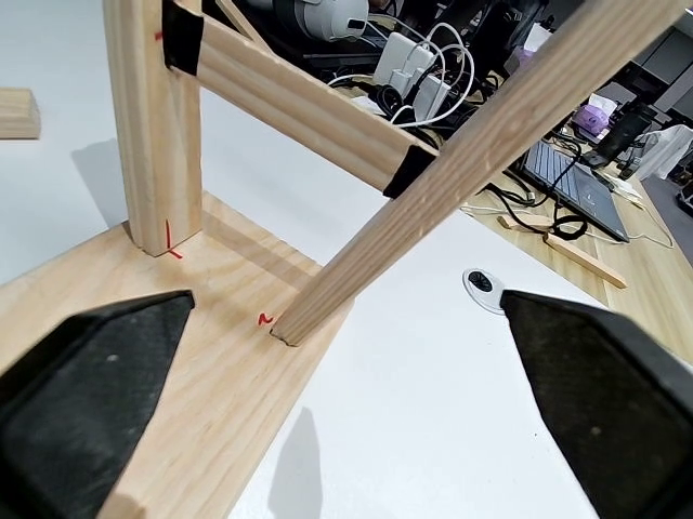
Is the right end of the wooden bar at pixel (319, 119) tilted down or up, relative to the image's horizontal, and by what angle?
31 deg down

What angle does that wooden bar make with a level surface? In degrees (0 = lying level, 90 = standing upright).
1 deg

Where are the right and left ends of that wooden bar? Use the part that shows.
(419, 179) and (195, 45)

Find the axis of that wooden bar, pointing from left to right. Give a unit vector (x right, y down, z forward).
[0.85, 0.52, -0.05]

